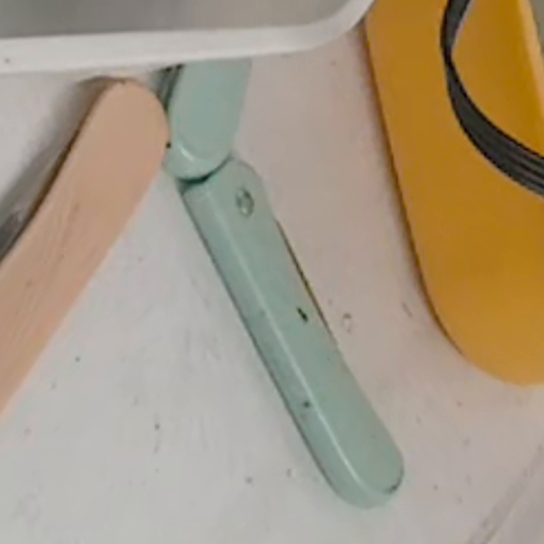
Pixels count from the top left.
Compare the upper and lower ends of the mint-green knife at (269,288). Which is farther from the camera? the lower end
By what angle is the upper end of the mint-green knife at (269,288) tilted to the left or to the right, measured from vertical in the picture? to the left by 26°
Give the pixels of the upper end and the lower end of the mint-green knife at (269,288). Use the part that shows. (165,73) and (375,507)
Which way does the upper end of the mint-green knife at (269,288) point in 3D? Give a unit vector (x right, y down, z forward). x=-0.44, y=-0.86, z=-0.27
